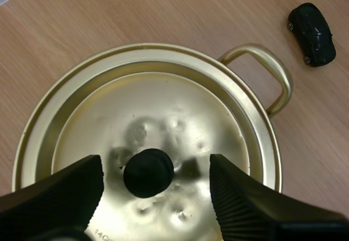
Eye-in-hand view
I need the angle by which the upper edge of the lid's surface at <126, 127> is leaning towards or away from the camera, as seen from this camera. away from the camera by 6°
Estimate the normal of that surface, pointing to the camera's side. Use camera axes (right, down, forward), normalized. [0.01, -0.14, -0.99]
